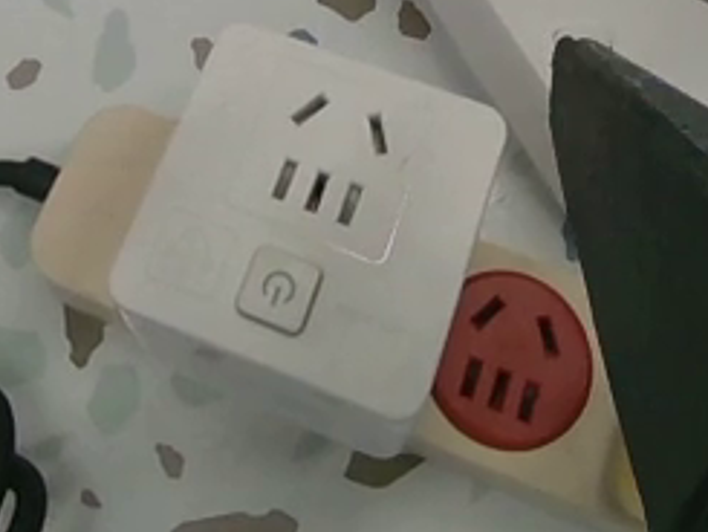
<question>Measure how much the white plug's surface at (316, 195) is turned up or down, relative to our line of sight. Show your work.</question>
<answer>Normal (right, down, forward): [0.02, -0.22, -0.98]
Result: 16° up</answer>
